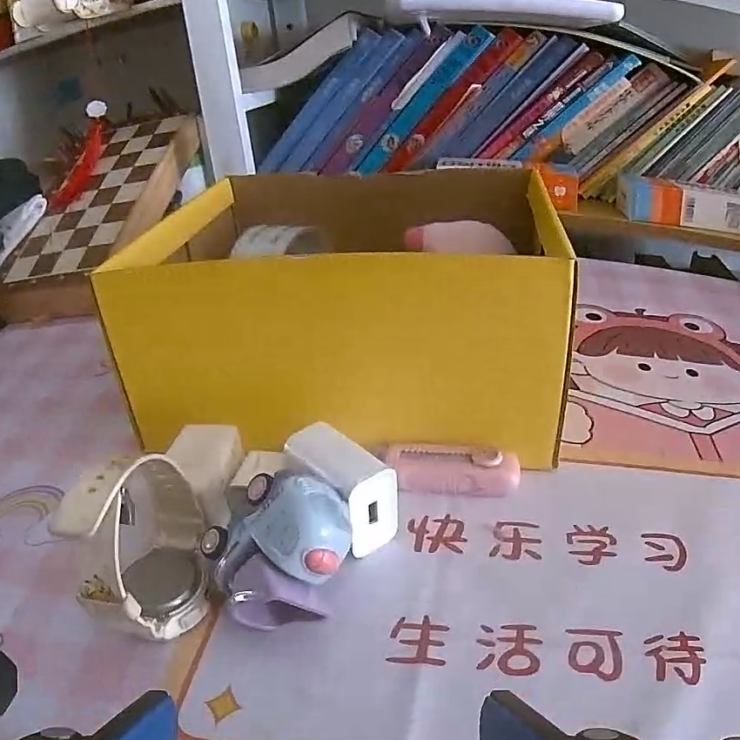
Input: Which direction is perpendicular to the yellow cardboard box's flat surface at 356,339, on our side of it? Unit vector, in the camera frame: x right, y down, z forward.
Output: (-0.15, 0.50, -0.85)
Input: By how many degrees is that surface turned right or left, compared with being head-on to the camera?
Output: Left by 11 degrees
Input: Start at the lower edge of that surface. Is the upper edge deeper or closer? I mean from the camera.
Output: Closer
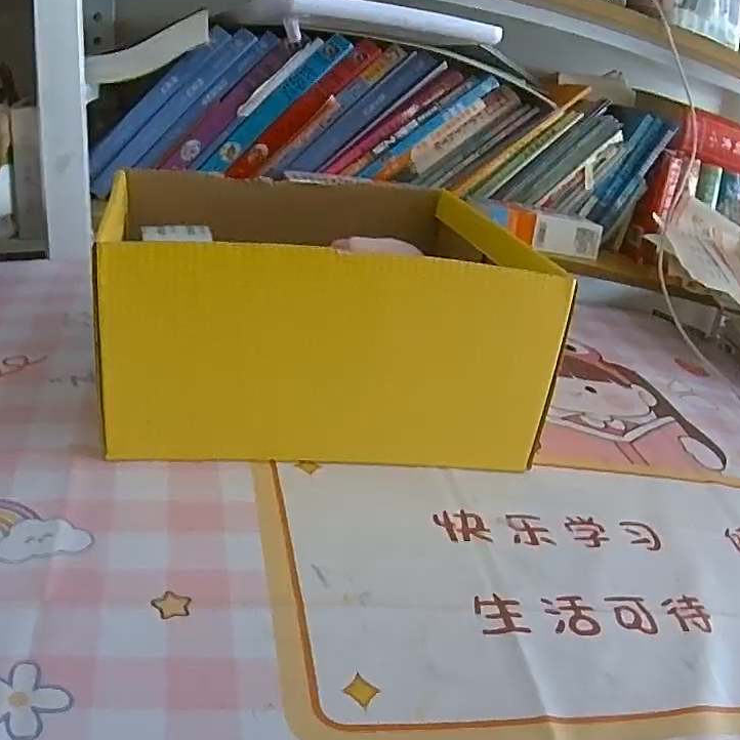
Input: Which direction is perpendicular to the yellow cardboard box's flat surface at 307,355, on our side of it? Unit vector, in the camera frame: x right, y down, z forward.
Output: (0.22, 0.43, -0.88)
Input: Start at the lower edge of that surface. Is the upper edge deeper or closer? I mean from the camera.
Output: Closer
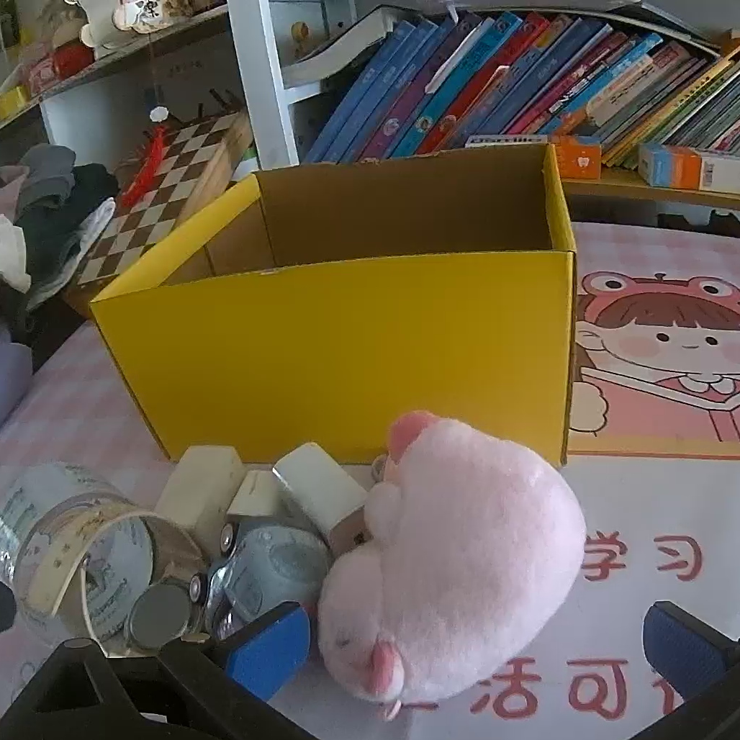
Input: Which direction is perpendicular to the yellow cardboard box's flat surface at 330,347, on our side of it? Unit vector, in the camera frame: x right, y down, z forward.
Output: (-0.22, 0.60, -0.77)
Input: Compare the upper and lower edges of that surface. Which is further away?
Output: Lower
